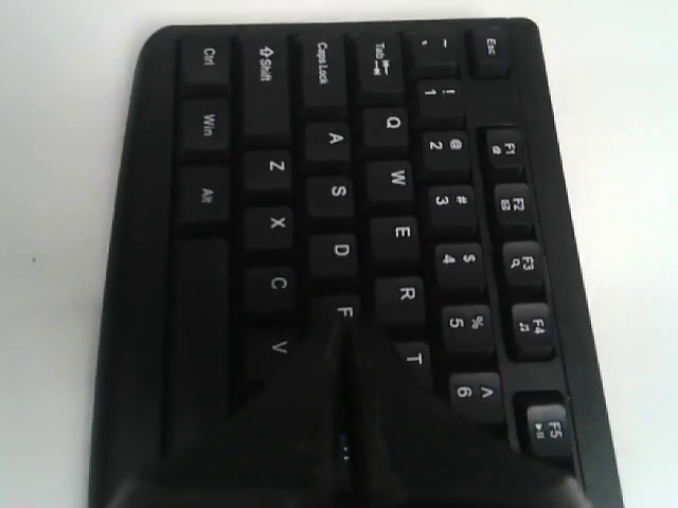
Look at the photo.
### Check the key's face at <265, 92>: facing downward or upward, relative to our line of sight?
Up.

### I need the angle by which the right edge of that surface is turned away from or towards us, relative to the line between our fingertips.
Away by 1 degree.

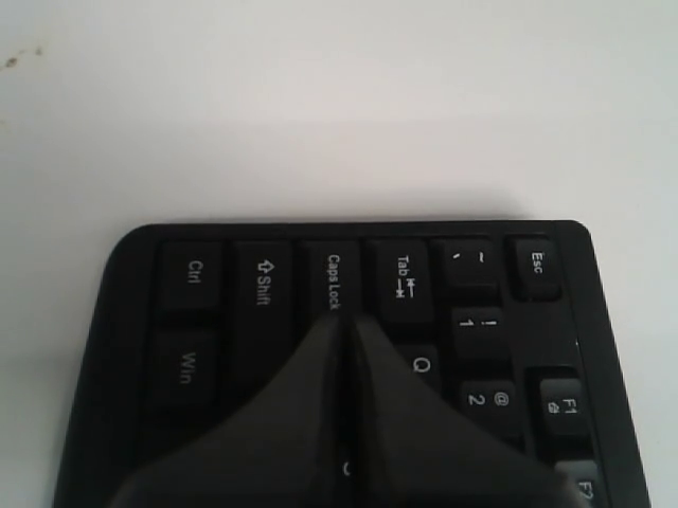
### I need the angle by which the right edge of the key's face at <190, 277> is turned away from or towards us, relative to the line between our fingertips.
Towards by 3 degrees.

